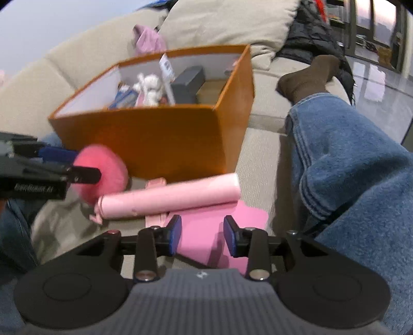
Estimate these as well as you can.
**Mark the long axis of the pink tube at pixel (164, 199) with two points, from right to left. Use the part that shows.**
(239, 186) and (89, 210)

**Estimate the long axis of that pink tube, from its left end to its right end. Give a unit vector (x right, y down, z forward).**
x=0.98, y=-0.19, z=-0.08

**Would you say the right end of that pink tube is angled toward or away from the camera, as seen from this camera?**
toward

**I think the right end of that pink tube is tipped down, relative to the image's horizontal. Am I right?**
no

